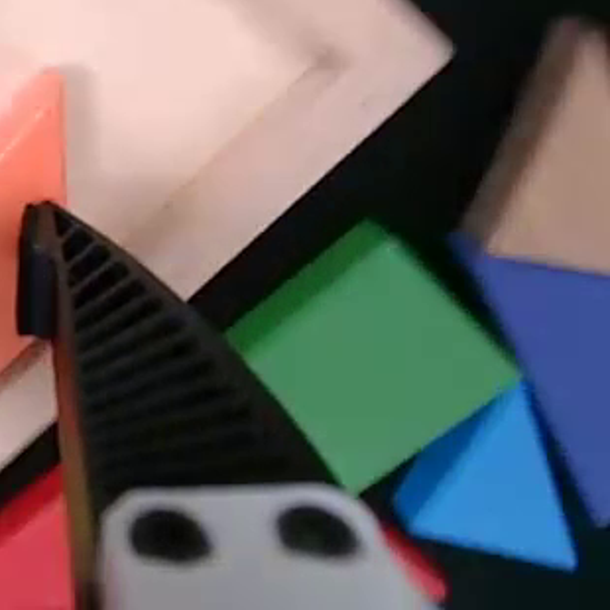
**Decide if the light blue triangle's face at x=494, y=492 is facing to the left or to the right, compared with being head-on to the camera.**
right

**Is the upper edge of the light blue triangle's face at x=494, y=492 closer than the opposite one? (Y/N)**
Y

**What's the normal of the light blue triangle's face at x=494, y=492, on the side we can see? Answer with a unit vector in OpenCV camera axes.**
[0.32, 0.54, -0.78]

